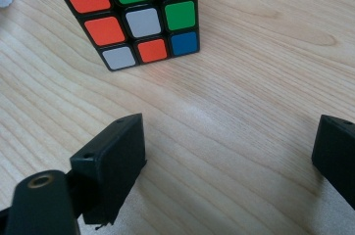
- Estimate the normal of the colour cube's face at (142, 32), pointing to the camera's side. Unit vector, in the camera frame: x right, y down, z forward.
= (0.21, 0.84, -0.50)
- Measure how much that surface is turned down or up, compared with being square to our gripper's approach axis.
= Down by 43 deg.
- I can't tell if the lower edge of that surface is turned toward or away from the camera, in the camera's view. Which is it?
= Away.
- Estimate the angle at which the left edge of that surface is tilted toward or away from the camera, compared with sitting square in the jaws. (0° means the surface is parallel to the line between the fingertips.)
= Toward by 16 deg.
